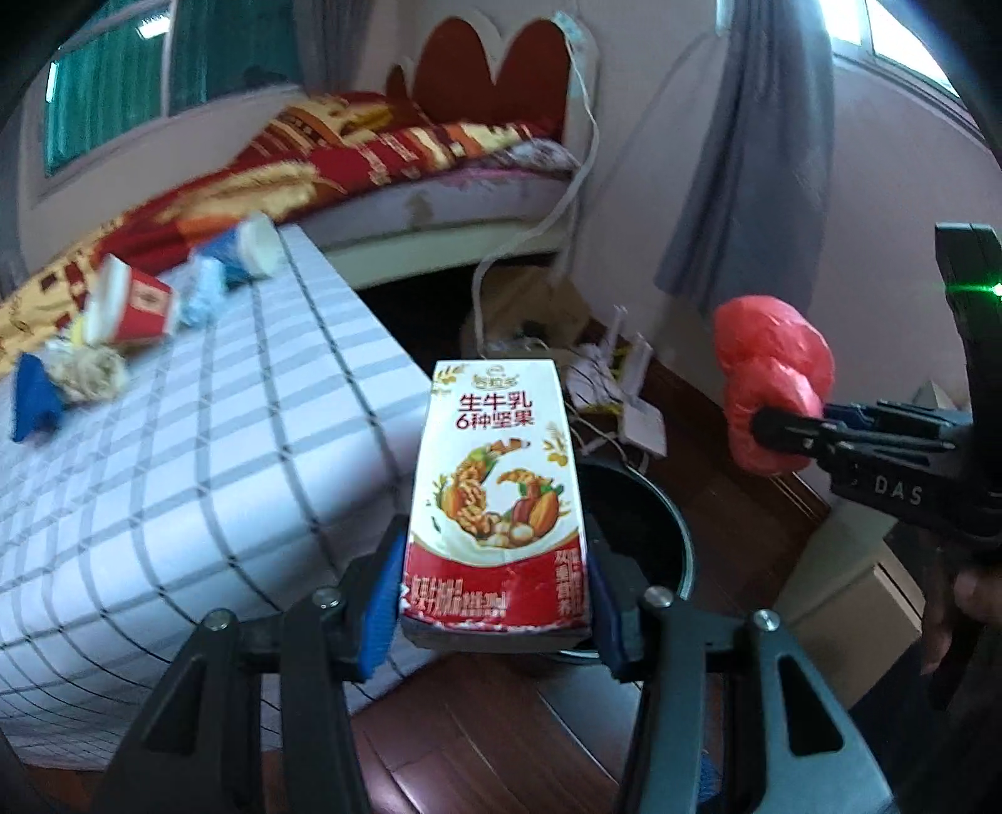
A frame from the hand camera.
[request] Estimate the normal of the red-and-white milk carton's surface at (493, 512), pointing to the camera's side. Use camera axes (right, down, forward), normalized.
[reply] x=-0.04, y=-0.72, z=-0.69
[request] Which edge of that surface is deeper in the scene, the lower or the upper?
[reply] the upper edge
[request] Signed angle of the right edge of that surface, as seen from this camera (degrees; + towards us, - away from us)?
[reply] 3
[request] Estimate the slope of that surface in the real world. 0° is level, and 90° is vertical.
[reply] 7 deg
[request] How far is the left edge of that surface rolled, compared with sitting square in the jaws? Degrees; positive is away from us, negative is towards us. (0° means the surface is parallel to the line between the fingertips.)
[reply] 4
